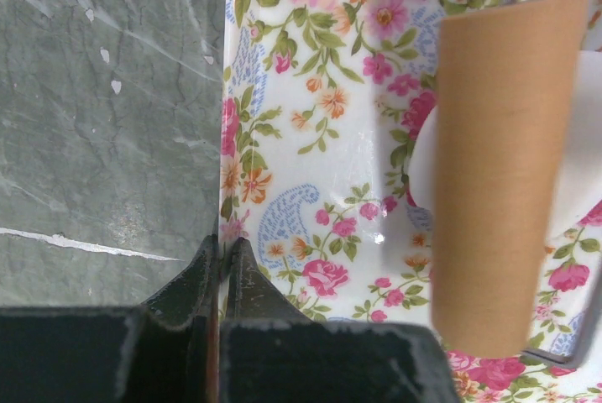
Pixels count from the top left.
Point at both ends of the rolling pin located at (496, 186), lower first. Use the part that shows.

(478, 356) and (515, 3)

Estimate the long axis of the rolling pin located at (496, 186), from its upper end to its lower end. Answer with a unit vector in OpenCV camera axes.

(0.11, 0.91, 0.41)

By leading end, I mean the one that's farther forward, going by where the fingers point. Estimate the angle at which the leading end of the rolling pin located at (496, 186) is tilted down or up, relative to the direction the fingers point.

up by 62°

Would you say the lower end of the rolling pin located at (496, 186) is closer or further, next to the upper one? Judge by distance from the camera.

further

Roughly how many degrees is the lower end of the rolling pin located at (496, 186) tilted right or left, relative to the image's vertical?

left by 6°

